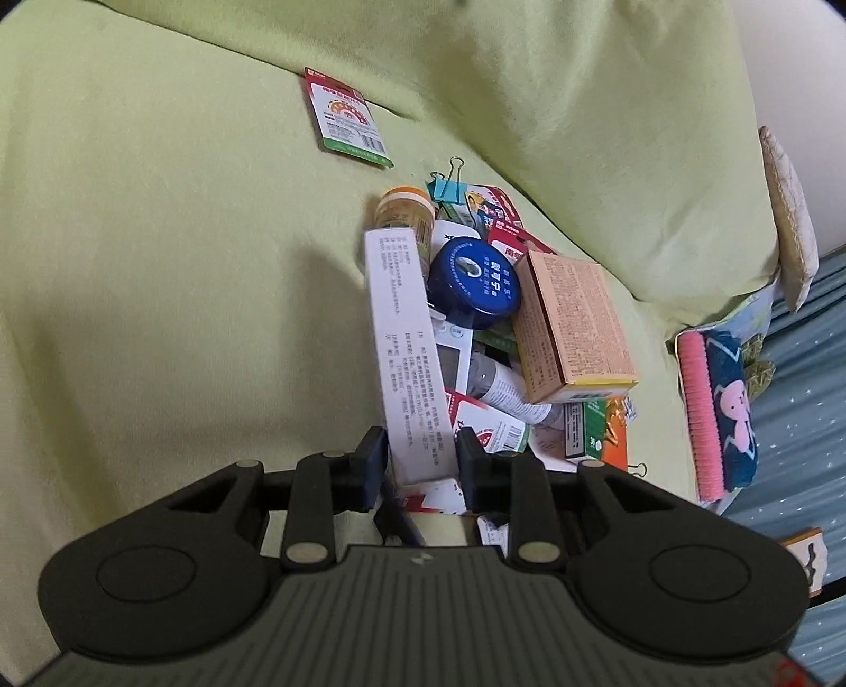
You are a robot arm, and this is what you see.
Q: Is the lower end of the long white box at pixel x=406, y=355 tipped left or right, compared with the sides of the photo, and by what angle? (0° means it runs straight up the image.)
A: 9 degrees right
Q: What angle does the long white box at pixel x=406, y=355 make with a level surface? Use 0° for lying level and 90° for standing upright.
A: 3 degrees
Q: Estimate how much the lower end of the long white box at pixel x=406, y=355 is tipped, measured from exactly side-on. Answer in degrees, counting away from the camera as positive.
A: -27
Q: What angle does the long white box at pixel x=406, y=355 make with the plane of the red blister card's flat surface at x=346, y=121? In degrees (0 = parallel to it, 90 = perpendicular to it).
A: 2 degrees
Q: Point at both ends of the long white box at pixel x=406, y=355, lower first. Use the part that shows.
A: x=427, y=482 and x=386, y=227
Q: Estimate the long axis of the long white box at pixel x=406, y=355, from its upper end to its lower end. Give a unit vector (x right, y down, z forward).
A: [0.16, 0.89, -0.42]
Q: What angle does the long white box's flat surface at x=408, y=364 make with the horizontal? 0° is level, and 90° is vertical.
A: 36 degrees
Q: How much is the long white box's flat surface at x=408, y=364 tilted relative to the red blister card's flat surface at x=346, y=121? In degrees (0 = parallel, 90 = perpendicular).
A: 40 degrees
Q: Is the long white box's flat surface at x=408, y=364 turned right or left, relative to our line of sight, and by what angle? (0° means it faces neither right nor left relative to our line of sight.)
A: 4 degrees right
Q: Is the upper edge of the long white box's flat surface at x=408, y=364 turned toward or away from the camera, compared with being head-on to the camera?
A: away from the camera
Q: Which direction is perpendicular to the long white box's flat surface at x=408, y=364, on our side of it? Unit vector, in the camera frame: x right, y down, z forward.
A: [0.09, -0.44, -0.89]
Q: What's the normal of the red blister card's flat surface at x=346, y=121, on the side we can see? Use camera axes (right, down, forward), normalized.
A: [0.71, -0.37, -0.59]
